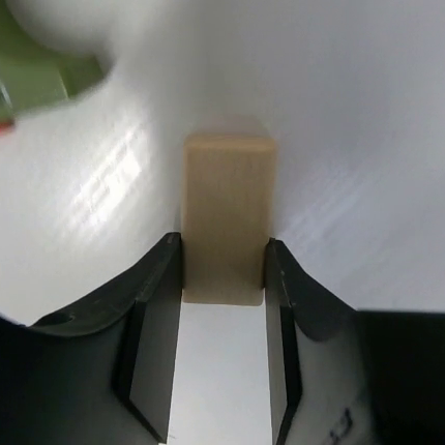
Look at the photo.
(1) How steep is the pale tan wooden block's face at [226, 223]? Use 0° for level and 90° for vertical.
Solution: 4°
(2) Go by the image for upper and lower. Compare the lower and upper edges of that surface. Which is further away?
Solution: lower
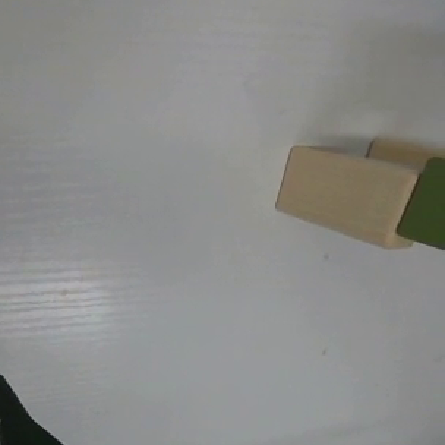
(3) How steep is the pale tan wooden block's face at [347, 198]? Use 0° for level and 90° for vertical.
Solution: 88°
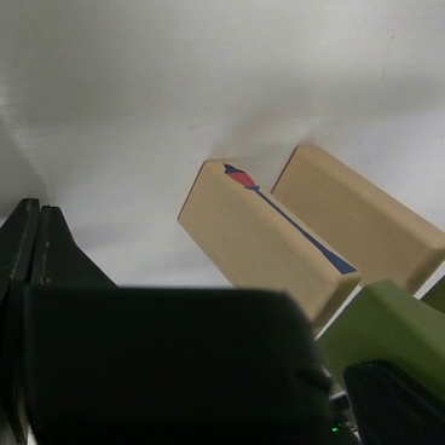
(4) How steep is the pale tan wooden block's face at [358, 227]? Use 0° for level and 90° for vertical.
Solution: 89°
